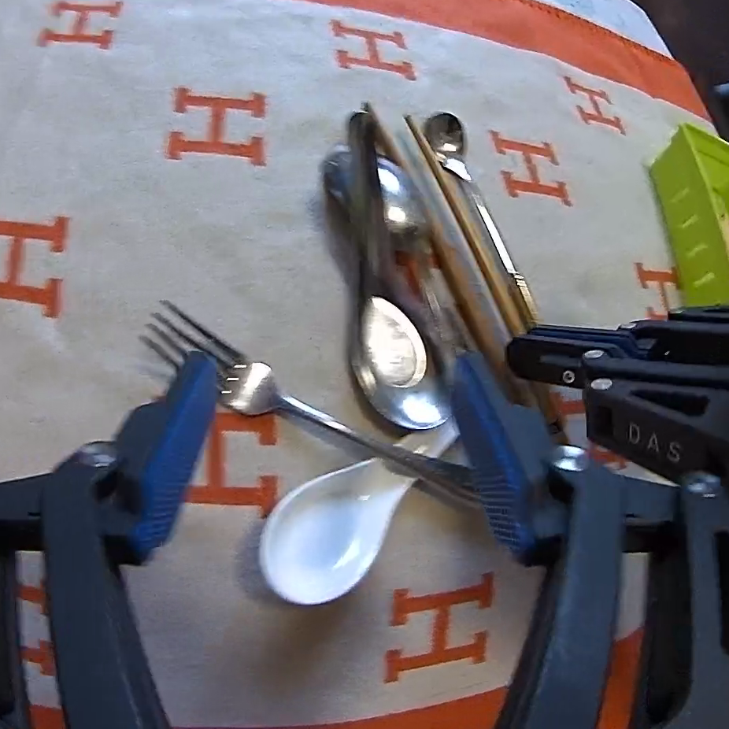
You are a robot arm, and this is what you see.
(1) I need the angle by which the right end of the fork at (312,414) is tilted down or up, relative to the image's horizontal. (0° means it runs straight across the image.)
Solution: 28 deg down
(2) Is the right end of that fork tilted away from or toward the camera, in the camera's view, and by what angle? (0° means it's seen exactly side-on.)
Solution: 5 deg away
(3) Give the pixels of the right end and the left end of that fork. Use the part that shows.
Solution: (482,494) and (149,319)
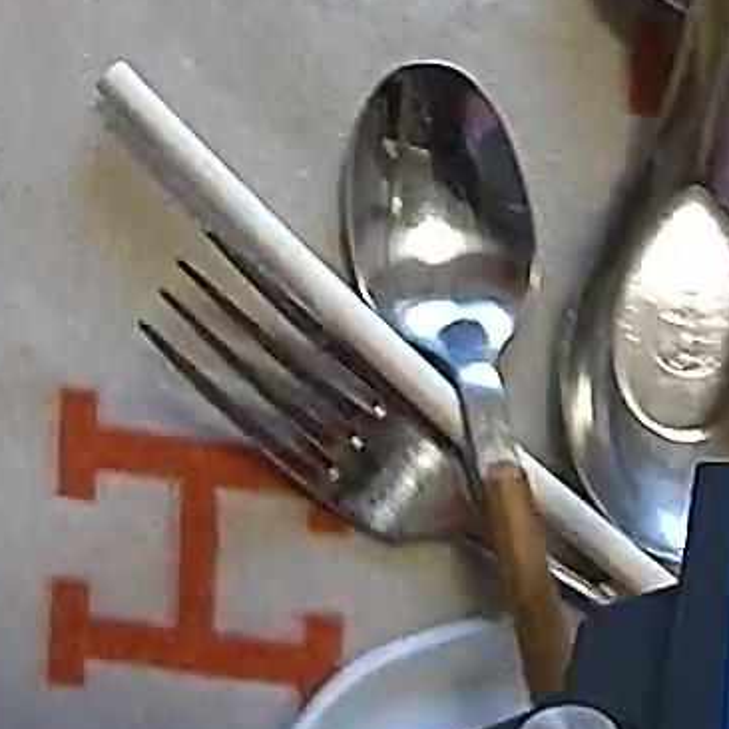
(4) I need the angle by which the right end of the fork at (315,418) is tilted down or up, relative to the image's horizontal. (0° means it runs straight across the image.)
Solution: 39 deg down
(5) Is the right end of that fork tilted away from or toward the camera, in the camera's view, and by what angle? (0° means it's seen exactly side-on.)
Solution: 5 deg toward
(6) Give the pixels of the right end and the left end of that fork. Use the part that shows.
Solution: (476,544) and (160,286)
